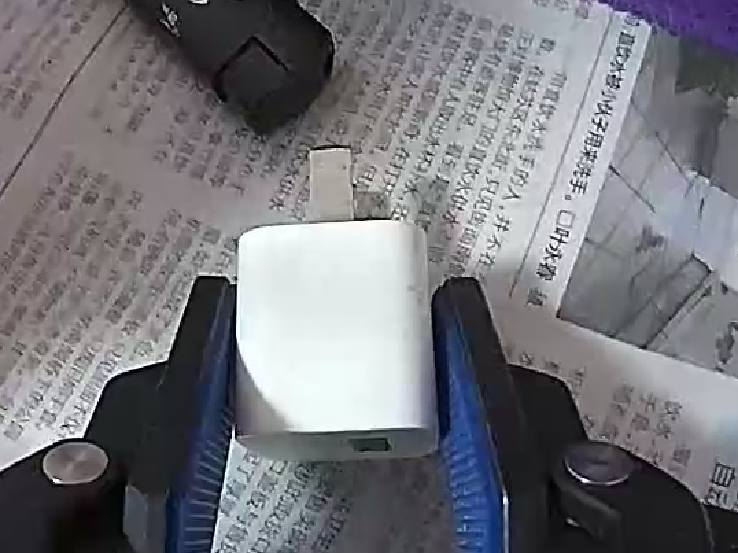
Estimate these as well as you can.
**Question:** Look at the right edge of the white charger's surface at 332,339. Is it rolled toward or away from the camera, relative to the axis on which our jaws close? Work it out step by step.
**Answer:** Normal (right, down, forward): x=-0.16, y=-0.28, z=-0.95
Line between the fingertips: x=1.00, y=0.00, z=0.04
Result: Toward the camera

